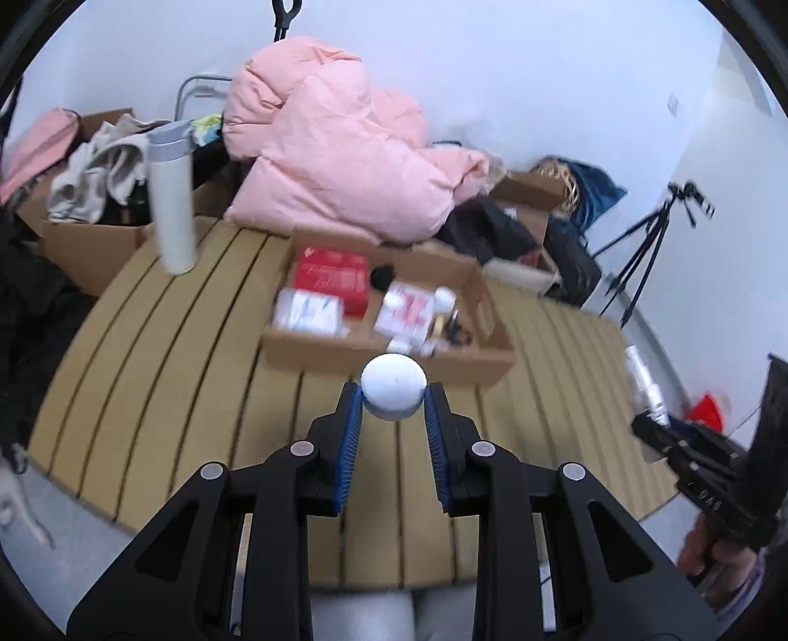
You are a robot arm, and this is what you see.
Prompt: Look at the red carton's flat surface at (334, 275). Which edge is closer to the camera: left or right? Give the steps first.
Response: Normal (right, down, forward): x=0.29, y=-0.66, z=-0.70
Result: The left edge.

